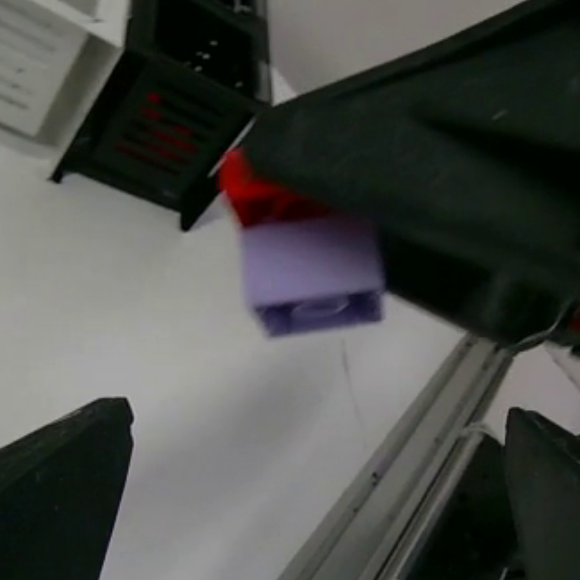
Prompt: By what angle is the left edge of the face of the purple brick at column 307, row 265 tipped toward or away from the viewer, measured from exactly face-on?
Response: 4 degrees away from the viewer

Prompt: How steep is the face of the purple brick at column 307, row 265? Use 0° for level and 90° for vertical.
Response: 47 degrees

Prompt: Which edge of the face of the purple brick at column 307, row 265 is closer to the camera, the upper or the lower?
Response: the lower edge

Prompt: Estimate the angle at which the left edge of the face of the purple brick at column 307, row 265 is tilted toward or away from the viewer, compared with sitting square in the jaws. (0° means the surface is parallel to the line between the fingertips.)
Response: 1 degree away from the viewer

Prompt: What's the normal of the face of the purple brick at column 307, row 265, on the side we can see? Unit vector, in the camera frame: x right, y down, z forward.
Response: (-0.09, -0.24, -0.97)

